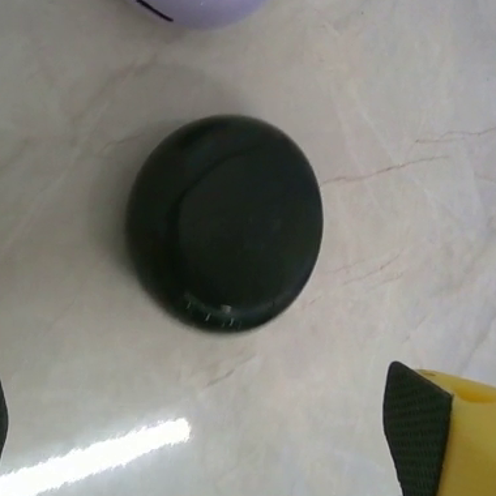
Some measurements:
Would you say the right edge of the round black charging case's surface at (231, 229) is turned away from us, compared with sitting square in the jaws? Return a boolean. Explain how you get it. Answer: Normal (right, down, forward): (0.56, 0.11, -0.82)
Line between the fingertips: (0.99, -0.01, 0.11)
Result: true
